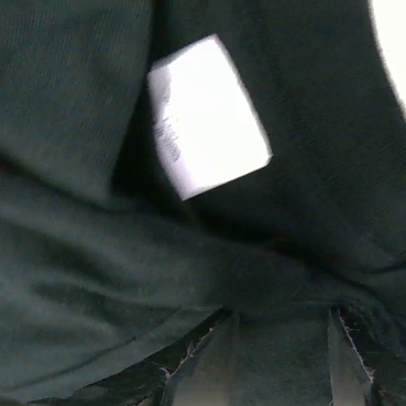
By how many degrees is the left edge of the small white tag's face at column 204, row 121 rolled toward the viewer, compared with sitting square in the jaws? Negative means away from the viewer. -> -1
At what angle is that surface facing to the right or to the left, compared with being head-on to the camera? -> 13 deg to the left
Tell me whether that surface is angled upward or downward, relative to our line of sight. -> Downward
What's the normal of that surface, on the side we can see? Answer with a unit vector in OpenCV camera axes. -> (-0.21, 0.50, -0.84)
